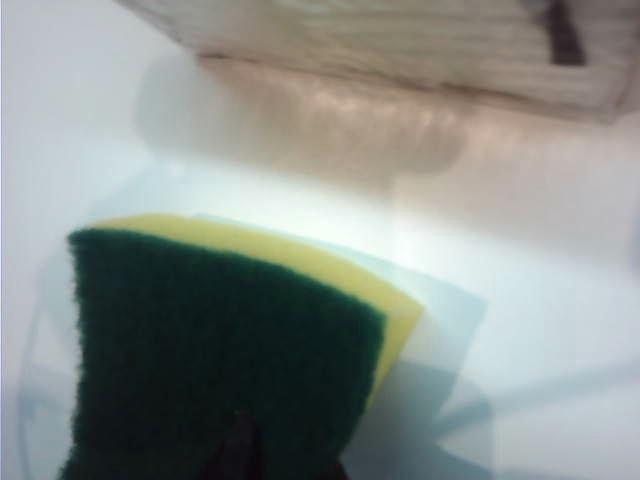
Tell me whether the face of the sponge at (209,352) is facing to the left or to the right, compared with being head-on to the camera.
Left.

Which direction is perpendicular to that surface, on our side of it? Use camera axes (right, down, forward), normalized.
[-0.46, 0.02, -0.89]

